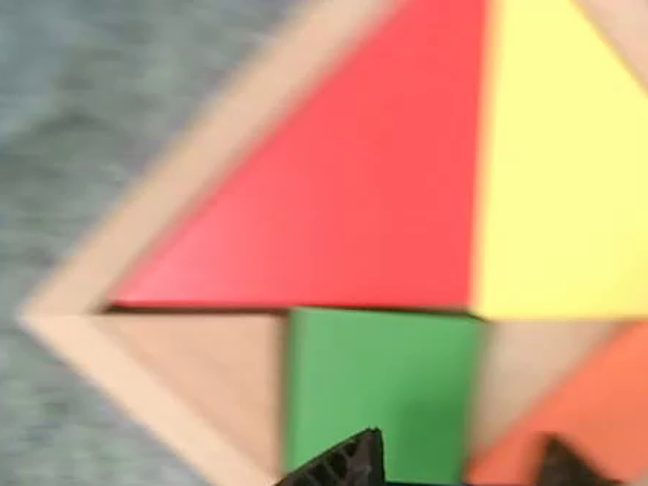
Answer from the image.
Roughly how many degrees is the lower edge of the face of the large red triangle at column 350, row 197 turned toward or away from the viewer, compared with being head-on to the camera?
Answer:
away from the viewer by 2°
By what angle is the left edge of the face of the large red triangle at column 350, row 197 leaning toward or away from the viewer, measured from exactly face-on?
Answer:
away from the viewer by 5°
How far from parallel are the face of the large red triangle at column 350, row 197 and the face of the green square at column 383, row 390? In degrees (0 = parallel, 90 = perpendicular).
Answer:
1°
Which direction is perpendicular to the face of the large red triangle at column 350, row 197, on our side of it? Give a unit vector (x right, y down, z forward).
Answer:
(-0.13, 0.11, -0.99)
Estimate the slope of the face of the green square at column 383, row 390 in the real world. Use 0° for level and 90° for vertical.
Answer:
1°
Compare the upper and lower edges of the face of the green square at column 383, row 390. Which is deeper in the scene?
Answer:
the lower edge
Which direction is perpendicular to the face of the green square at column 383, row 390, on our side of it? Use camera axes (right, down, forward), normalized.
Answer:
(-0.11, 0.10, -0.99)
